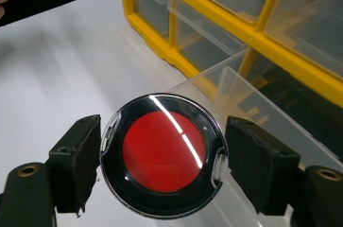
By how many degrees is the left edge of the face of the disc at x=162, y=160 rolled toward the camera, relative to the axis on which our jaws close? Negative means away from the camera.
-5
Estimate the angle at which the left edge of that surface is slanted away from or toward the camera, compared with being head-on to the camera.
Toward the camera by 1°.
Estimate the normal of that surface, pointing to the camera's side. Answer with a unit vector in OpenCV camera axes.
x=0.06, y=-0.29, z=-0.95
